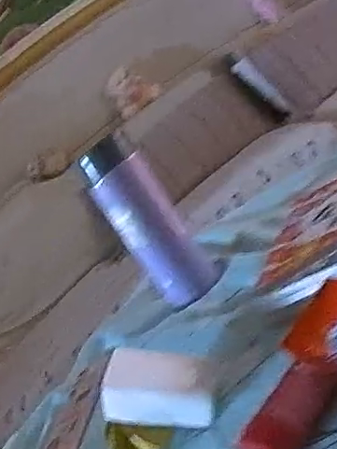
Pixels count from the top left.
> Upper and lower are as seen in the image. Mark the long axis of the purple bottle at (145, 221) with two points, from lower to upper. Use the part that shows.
(200, 296) and (94, 144)
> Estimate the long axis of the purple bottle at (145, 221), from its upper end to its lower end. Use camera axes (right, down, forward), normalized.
(0.60, 0.79, 0.08)
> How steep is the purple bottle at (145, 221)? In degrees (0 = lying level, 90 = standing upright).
85°
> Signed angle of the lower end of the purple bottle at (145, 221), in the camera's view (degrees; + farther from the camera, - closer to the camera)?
3
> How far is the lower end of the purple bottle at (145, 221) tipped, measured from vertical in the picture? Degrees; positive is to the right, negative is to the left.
35
